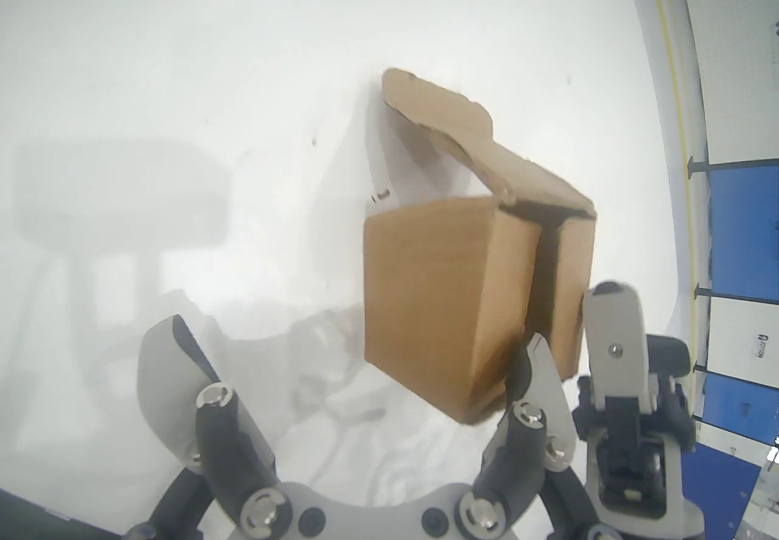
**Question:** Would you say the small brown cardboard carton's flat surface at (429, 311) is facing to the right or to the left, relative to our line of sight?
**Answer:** to the left

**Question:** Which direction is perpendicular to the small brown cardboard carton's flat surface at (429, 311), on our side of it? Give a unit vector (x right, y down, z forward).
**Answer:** (-0.80, 0.02, -0.60)

